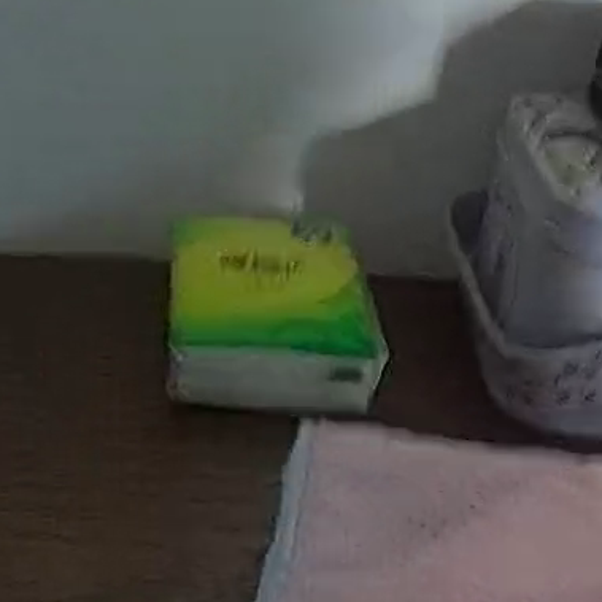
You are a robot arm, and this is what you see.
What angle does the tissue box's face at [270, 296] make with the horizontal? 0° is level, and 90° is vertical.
1°
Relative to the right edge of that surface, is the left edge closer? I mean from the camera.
yes
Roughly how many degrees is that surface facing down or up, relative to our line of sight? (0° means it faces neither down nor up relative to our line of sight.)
56° up
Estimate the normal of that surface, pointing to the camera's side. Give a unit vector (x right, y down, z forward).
x=0.14, y=-0.82, z=-0.55
